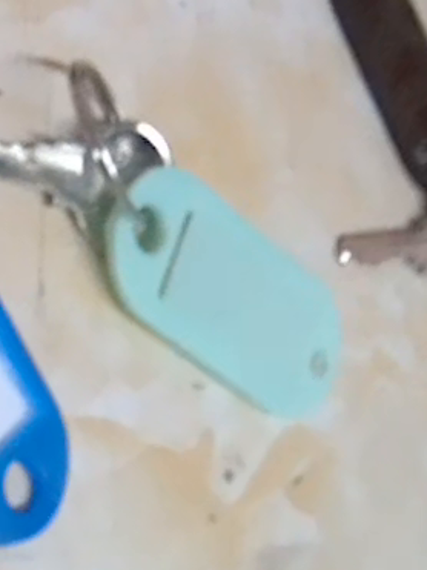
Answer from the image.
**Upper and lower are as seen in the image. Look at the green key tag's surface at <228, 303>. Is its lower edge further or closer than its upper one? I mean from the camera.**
closer

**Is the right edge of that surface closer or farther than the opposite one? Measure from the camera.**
farther

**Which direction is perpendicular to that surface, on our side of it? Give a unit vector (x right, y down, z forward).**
(0.75, -0.19, -0.63)

